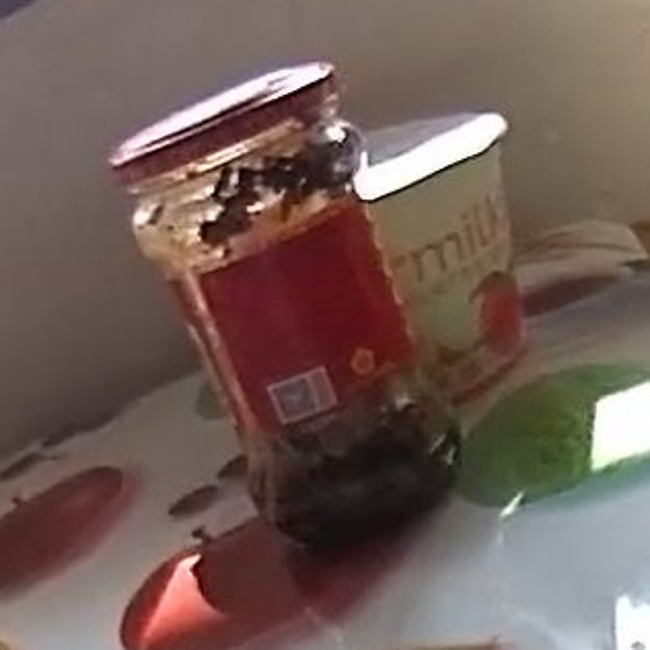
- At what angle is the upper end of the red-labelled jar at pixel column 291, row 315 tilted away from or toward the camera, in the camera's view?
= toward the camera by 15 degrees
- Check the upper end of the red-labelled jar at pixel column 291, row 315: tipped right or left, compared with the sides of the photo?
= left
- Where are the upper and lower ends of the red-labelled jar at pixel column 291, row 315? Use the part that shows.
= column 212, row 94 and column 377, row 536
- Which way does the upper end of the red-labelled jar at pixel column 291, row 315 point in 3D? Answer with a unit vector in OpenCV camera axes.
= x=-0.35, y=-0.90, z=-0.27
